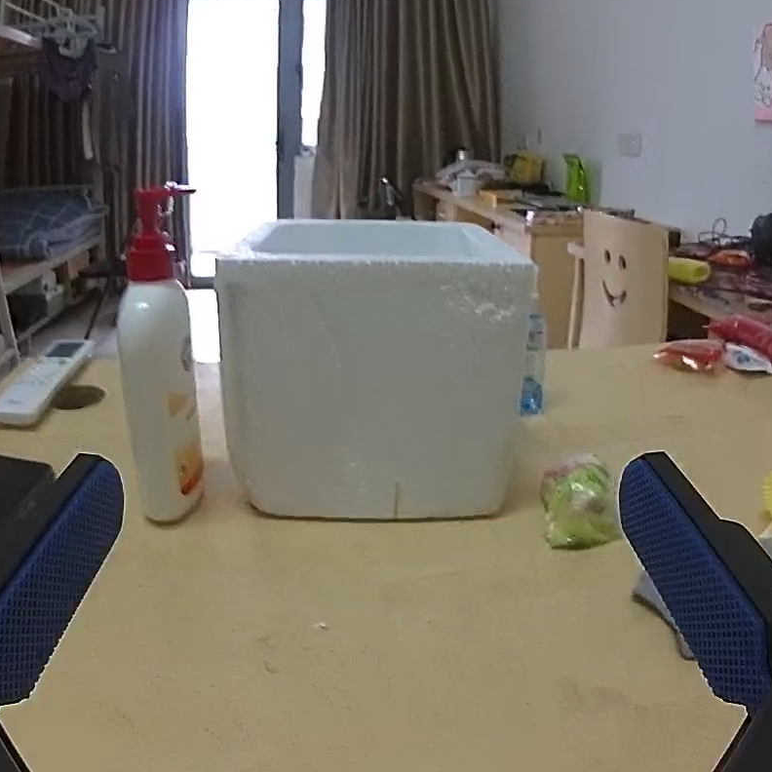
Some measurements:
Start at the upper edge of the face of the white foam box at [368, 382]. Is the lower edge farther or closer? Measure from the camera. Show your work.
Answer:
Normal (right, down, forward): [0.04, 0.39, -0.92]
Result: Farther
